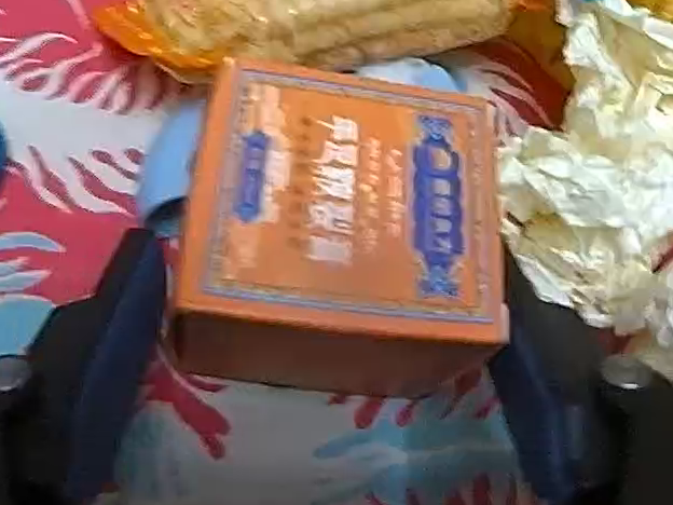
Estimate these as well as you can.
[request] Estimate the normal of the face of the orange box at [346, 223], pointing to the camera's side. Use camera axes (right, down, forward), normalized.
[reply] x=0.13, y=-0.32, z=-0.94
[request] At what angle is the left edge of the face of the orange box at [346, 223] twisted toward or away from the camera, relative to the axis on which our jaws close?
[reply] Toward the camera by 5 degrees.
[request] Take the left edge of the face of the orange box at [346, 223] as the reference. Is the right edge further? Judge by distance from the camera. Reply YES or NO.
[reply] YES
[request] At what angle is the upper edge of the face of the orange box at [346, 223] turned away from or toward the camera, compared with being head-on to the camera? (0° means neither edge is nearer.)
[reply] Away from the camera by 21 degrees.
